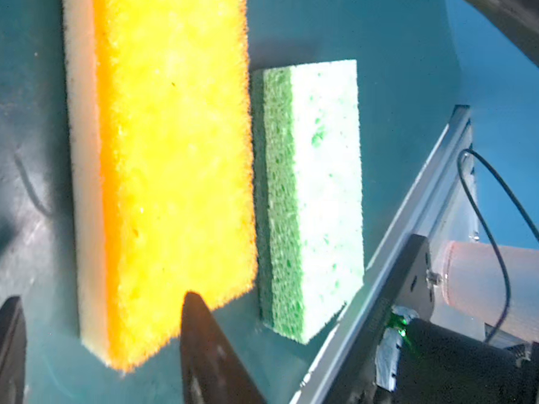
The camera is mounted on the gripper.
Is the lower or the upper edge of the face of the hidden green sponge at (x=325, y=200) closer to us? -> Upper.
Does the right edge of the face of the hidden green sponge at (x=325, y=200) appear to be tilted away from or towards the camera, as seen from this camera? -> Away.
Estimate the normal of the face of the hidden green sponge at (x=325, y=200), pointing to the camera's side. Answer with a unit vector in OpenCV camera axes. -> (0.85, 0.18, -0.49)
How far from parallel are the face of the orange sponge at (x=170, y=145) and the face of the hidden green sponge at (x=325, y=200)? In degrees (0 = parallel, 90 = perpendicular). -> 1 degree.
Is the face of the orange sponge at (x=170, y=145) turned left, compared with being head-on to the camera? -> Nope.
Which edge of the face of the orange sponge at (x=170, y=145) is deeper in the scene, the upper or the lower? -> Lower.
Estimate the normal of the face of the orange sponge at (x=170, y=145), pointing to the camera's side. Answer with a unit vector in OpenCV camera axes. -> (0.85, 0.18, -0.50)
